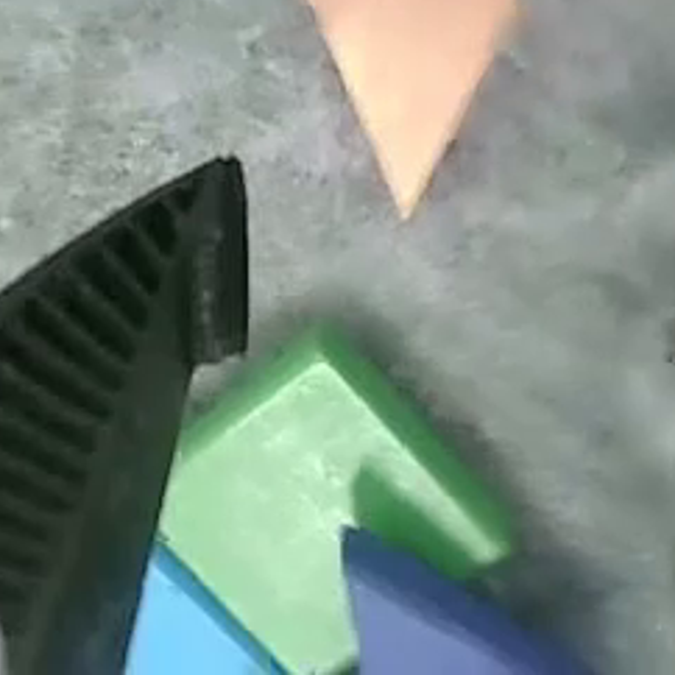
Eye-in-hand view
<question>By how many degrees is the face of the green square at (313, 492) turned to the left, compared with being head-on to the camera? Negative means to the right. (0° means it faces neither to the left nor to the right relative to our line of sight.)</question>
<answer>13</answer>
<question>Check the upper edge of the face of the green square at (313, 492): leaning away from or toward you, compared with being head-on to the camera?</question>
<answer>toward me</answer>
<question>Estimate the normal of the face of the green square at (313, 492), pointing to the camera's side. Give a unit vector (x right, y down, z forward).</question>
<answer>[-0.18, 0.39, -0.90]</answer>
